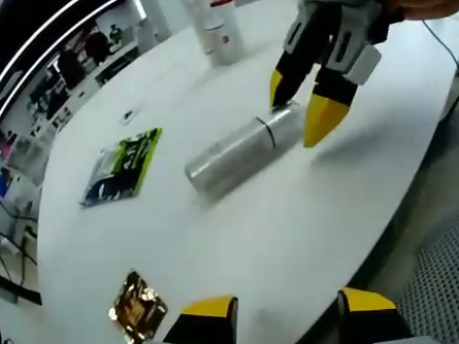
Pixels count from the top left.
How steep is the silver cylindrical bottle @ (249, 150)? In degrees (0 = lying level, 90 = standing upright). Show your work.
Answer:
Ends: right (304, 113); left (196, 189)
Axis, left to right (right, down, forward): (0.81, -0.59, 0.03)
Up: (-0.36, -0.59, -0.72)
Result: 2°
